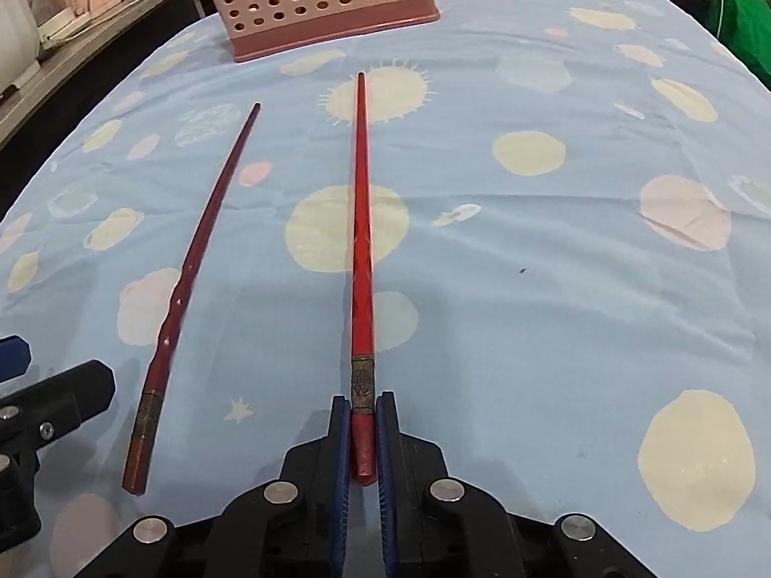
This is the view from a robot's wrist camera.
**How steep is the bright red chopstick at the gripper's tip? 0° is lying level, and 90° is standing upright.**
1 degree.

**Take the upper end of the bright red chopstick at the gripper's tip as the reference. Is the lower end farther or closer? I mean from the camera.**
Closer.

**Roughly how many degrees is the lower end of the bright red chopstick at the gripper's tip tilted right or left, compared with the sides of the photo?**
0 degrees.

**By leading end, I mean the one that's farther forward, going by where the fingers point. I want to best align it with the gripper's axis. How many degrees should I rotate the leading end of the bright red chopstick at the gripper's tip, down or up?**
Turn it 41 degrees down.

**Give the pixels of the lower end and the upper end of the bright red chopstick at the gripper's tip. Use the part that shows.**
(363, 484) and (361, 72)

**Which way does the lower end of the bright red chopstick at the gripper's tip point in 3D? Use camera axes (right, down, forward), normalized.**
[0.04, 0.80, -0.60]

